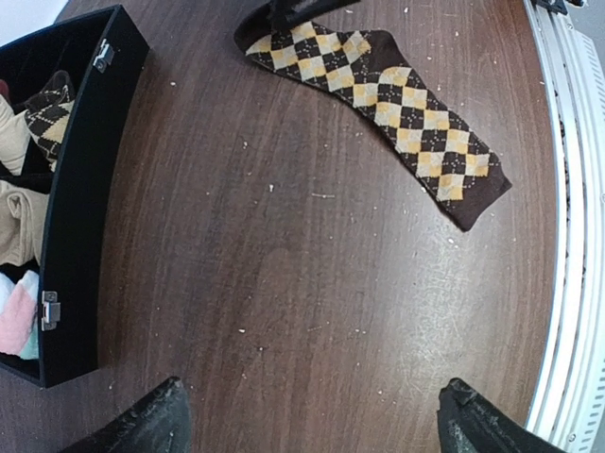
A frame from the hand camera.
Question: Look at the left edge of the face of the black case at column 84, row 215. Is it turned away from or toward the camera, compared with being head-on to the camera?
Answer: Toward

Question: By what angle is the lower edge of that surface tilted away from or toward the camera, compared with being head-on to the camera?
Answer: Away by 3°

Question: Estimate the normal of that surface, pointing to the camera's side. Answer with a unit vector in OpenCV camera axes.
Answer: [1.00, 0.06, -0.03]

